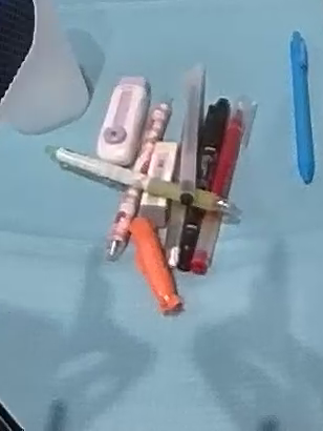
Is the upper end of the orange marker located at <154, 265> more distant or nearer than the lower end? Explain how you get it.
Ends: upper <136, 217>; lower <173, 313>
Axis, lower to upper (right, down, forward): x=-0.26, y=-0.78, z=0.58
Result: more distant
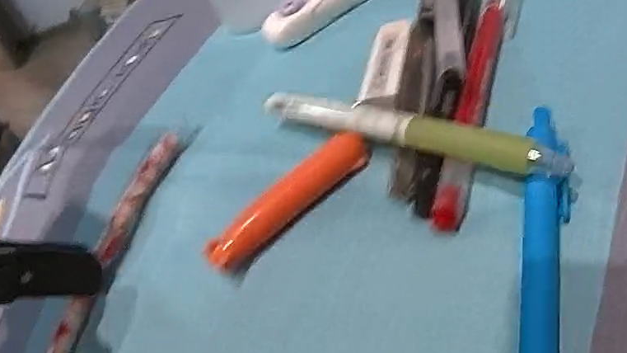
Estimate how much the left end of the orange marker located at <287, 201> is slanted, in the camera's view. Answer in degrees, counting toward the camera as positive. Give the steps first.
Ends: left <214, 267>; right <364, 139>
Axis, right to left (right, down, forward): x=-0.78, y=0.61, z=-0.17
Result: 6
